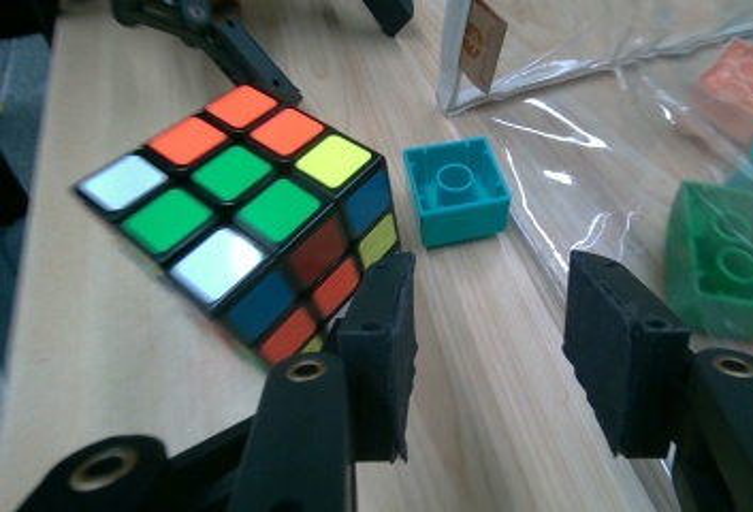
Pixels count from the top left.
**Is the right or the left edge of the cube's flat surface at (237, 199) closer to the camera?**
Right

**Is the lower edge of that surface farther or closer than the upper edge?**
Closer

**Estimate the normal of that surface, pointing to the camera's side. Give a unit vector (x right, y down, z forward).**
[-0.12, -0.53, -0.84]

